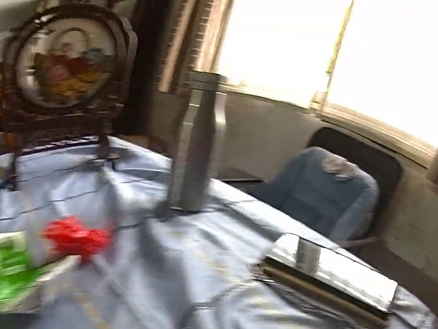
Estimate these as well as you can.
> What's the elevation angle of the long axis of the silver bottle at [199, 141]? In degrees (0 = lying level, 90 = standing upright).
85 degrees
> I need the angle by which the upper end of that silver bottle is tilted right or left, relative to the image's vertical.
13 degrees right
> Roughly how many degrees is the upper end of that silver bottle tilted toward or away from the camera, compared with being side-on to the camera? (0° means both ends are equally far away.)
7 degrees toward
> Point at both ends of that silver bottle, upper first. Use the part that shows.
[216, 73] and [185, 211]
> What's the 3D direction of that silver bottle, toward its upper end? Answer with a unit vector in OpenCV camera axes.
(0.22, -0.96, -0.17)
